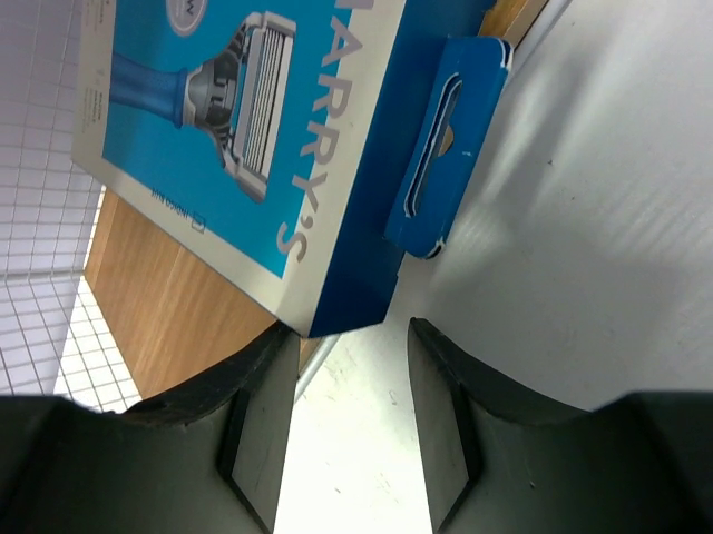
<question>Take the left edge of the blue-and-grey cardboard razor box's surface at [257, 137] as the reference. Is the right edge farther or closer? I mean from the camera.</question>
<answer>Closer</answer>
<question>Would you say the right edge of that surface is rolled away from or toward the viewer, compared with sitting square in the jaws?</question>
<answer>Toward the viewer</answer>
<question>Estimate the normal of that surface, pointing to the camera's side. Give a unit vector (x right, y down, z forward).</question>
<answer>(-0.64, 0.04, -0.77)</answer>
